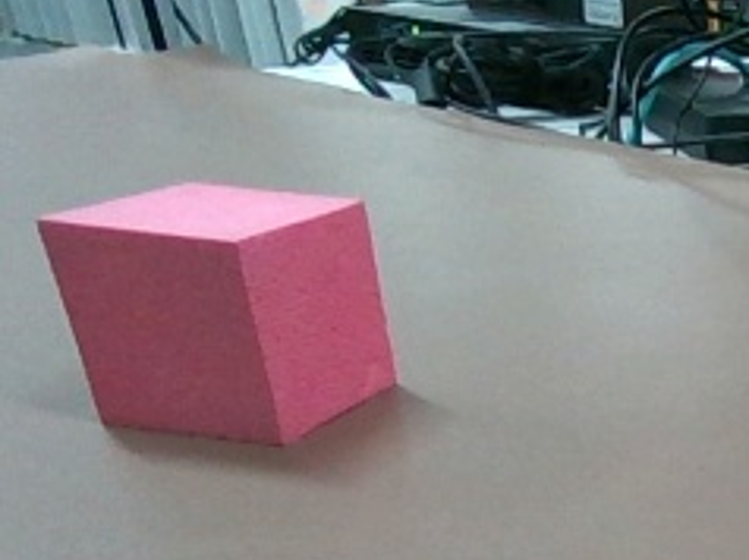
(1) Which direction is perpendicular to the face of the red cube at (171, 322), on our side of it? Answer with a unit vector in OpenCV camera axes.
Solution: [-0.54, 0.27, -0.80]
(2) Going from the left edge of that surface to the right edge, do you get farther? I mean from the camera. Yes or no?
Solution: No.
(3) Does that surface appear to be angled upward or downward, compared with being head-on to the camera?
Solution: Downward.
